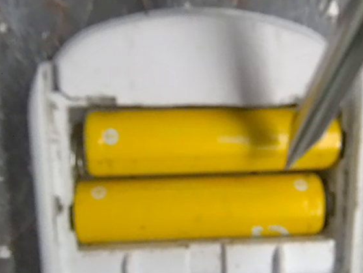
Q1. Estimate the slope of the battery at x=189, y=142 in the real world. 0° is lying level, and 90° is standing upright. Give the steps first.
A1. Ends: right x=296, y=140; left x=82, y=144
Axis, left to right (right, down, forward): [1.00, -0.02, 0.06]
Up: [0.04, 0.08, -1.00]
Result: 1°

